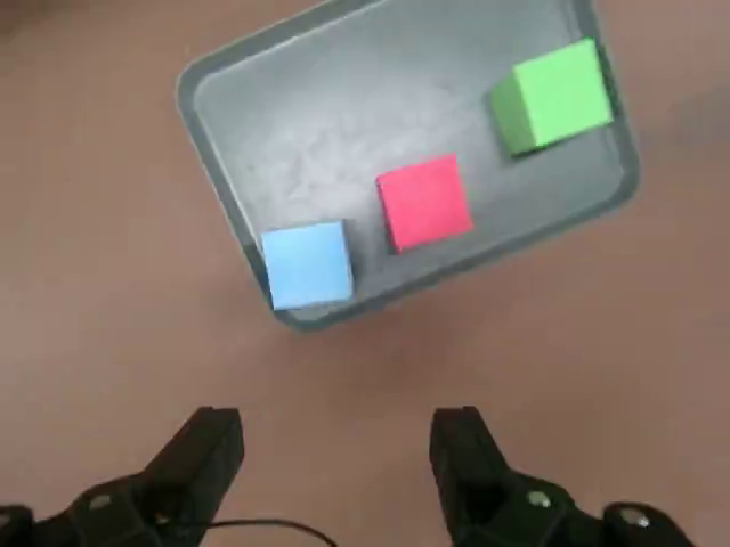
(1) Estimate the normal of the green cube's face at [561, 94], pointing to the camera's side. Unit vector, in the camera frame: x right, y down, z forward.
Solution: (0.01, 0.14, -0.99)
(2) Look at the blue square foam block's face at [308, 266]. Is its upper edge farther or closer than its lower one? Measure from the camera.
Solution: closer
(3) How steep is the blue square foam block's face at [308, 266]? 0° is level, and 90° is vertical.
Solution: 3 degrees
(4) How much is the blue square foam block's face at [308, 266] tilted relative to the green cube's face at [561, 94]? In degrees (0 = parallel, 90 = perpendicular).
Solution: 3 degrees
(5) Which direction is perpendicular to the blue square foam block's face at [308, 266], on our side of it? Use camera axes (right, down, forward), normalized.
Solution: (-0.03, 0.15, -0.99)
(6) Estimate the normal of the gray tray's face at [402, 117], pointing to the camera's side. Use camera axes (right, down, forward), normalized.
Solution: (0.02, 0.15, -0.99)
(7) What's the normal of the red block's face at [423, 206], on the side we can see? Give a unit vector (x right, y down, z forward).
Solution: (0.00, 0.15, -0.99)
